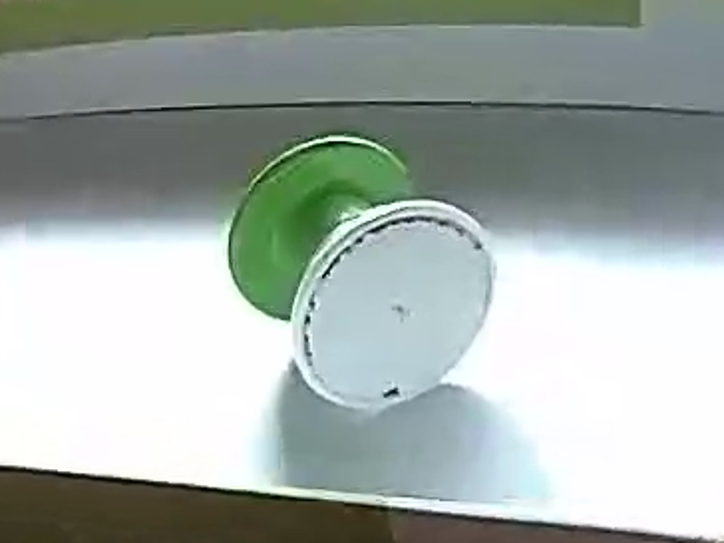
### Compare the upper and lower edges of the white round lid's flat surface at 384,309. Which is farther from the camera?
lower

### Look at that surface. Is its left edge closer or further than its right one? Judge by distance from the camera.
closer

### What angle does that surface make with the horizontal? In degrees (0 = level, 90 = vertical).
89 deg

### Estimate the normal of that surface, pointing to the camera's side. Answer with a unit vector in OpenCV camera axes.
(0.35, 0.47, -0.81)

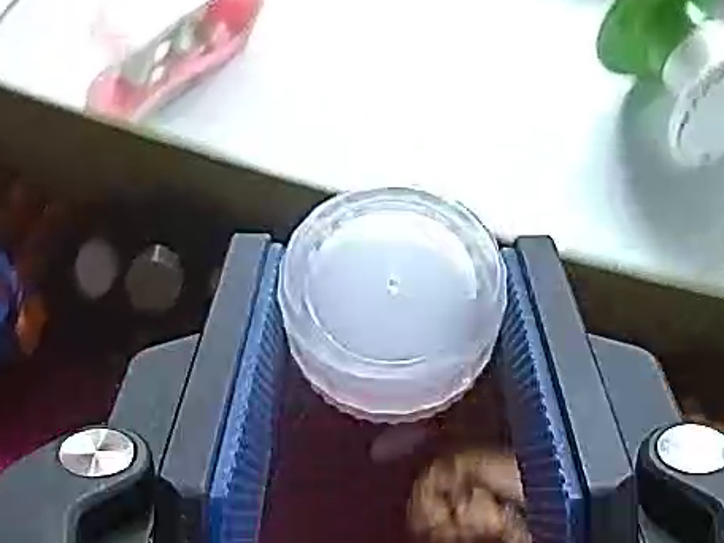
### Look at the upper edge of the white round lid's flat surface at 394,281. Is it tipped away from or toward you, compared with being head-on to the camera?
away

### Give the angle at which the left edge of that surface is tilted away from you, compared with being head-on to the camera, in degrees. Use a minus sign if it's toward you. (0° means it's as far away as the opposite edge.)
7

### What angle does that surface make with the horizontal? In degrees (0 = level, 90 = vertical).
12 deg

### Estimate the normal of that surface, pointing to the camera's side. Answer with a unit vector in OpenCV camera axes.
(-0.15, -0.32, -0.94)

